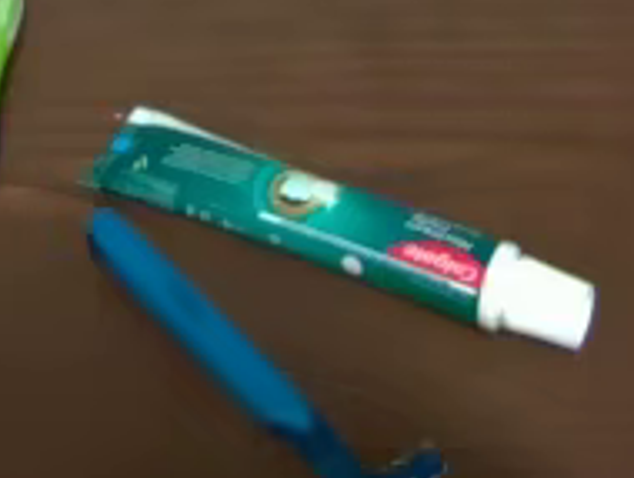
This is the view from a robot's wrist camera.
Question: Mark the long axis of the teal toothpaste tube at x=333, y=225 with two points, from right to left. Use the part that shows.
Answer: x=590, y=320 and x=102, y=139

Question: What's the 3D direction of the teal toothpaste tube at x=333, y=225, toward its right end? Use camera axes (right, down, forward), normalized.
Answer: [0.89, 0.31, -0.35]

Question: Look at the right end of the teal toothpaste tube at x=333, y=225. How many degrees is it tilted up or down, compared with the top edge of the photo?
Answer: 20° down.

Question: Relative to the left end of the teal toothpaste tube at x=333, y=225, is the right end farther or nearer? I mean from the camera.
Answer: Nearer.

